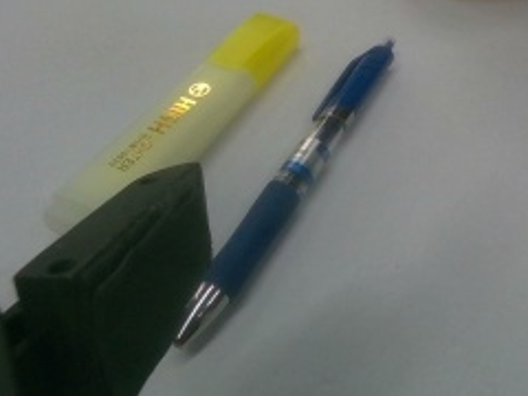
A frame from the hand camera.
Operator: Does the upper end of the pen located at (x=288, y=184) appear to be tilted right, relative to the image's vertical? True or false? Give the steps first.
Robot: Ends: upper (x=386, y=38); lower (x=180, y=347)
Result: true
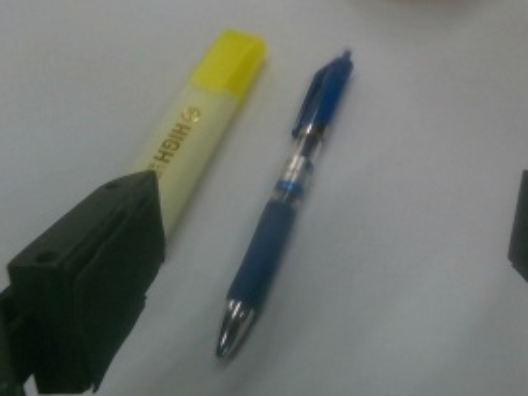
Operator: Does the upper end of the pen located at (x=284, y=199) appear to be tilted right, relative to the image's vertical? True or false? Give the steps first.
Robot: Ends: upper (x=341, y=50); lower (x=224, y=359)
Result: true
